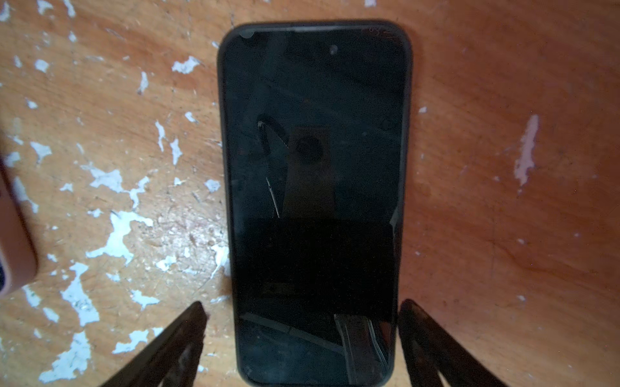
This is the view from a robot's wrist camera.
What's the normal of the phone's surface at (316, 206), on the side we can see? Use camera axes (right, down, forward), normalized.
[0.00, 0.16, -0.99]
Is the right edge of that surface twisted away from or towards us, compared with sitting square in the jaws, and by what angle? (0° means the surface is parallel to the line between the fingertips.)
Towards us by 1°
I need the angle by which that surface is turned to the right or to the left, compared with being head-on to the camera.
To the right by 2°
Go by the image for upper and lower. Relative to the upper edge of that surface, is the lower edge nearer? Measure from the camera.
No
